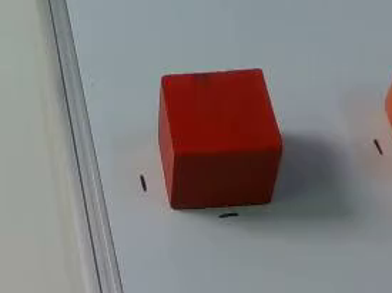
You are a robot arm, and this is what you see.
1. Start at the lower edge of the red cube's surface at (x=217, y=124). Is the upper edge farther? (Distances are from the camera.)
yes
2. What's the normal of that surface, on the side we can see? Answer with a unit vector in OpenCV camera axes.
(0.06, -0.59, -0.80)
